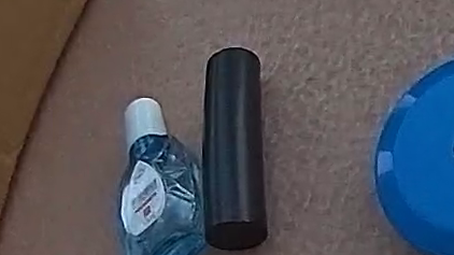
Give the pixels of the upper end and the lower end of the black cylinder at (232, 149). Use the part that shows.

(234, 46) and (236, 251)

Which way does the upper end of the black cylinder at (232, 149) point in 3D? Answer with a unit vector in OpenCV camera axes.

(-0.01, -0.85, 0.53)

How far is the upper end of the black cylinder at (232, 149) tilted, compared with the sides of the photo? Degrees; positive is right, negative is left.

-1

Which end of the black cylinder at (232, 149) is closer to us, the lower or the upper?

the lower end

